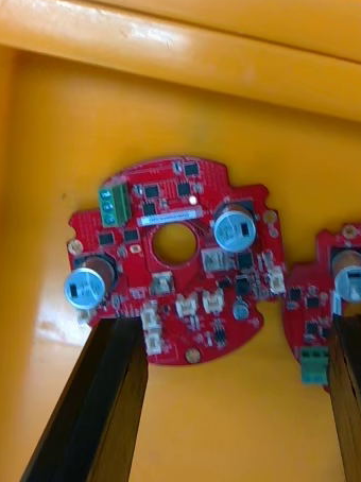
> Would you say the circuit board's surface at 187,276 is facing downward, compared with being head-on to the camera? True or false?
True
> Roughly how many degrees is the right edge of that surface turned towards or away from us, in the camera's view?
Towards by 6°
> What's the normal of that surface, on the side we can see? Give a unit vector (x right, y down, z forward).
[-0.11, 0.30, -0.95]
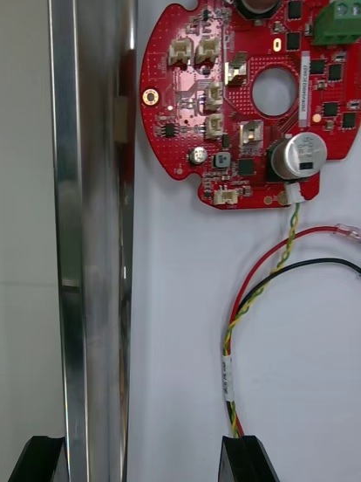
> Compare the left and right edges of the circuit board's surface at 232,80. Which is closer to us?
Left
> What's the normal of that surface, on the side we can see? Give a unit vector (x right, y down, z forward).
[0.10, 0.08, -0.99]
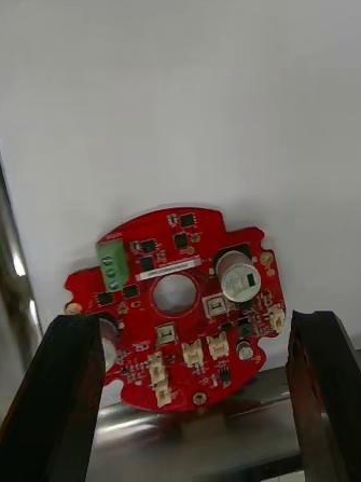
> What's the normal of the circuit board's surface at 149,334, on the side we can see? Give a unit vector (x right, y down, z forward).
[0.09, 0.35, -0.93]
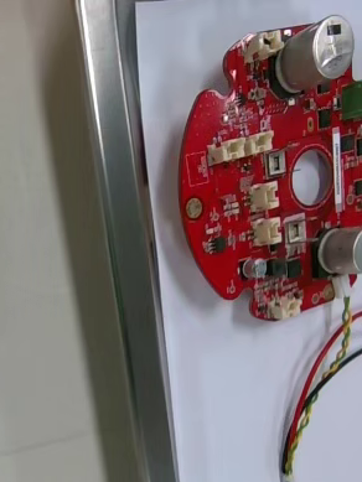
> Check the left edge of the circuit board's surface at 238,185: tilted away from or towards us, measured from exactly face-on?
Towards
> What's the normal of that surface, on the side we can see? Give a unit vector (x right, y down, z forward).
[0.44, -0.02, -0.90]
